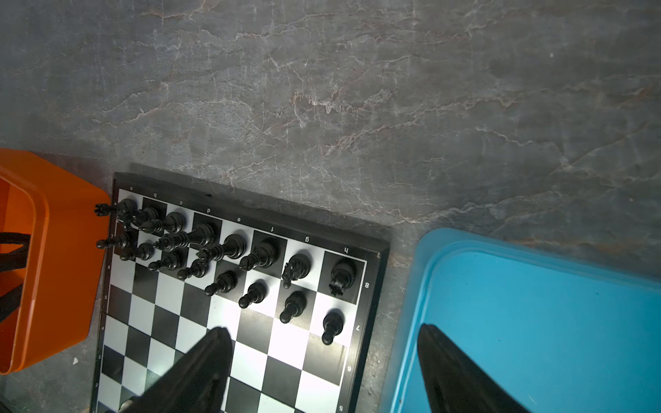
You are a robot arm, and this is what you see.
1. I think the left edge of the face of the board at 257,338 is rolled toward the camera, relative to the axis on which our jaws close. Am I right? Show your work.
Normal (right, down, forward): x=-0.24, y=0.05, z=-0.97
Line between the fingertips: x=1.00, y=0.00, z=0.04
Result: no
